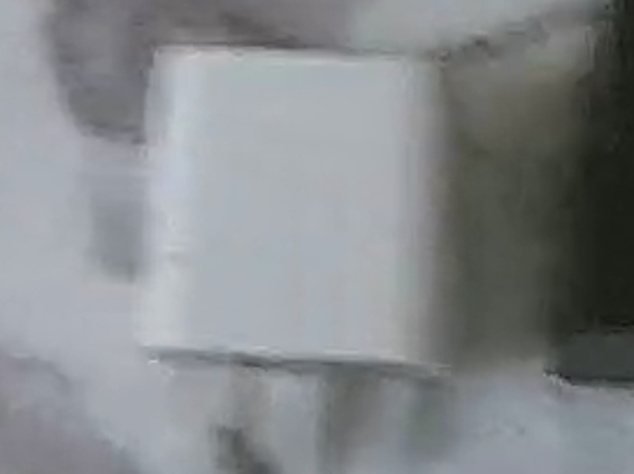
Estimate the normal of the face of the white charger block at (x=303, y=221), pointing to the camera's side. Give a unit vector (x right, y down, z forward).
[-0.05, -0.18, -0.98]
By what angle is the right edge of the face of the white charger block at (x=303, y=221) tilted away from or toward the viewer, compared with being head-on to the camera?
toward the viewer by 4 degrees
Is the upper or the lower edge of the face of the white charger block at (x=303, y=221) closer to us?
the lower edge
